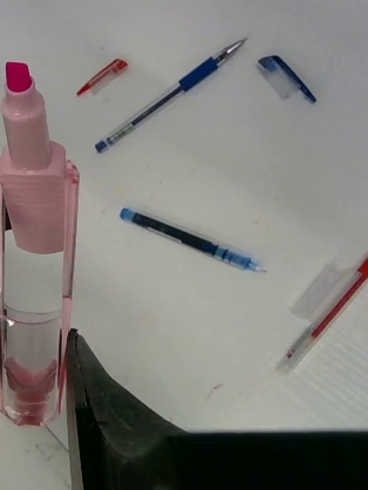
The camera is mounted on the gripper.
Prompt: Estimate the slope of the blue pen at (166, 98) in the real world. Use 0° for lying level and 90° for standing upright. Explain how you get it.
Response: Ends: right (246, 40); left (96, 149)
Axis, left to right (right, down, forward): (0.85, -0.47, -0.24)
Up: (-0.30, -0.09, -0.95)
Result: 1 degree

